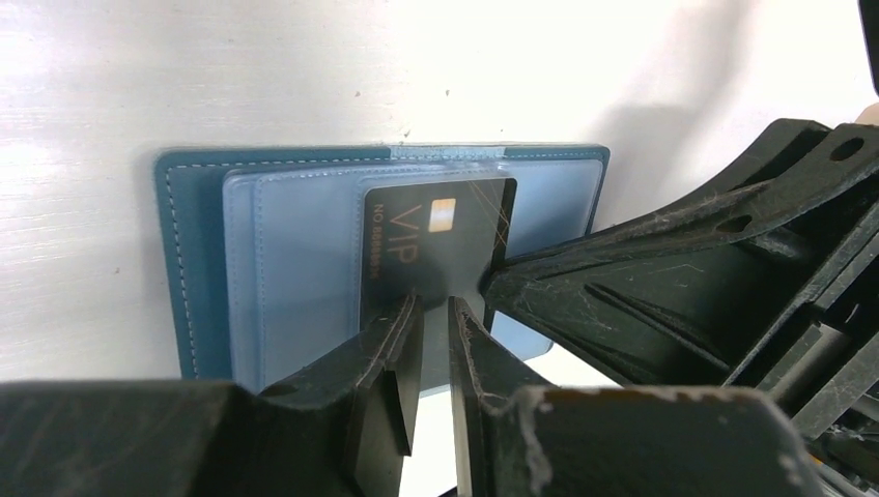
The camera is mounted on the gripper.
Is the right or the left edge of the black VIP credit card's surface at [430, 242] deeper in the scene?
Right.
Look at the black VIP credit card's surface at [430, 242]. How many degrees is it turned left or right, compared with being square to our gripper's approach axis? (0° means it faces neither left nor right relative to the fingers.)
36 degrees right.
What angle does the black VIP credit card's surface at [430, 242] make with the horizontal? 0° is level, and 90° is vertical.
4 degrees.
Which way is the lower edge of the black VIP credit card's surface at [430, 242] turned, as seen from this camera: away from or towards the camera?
Away.
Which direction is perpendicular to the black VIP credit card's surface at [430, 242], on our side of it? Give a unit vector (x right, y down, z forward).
[0.53, 0.37, -0.76]
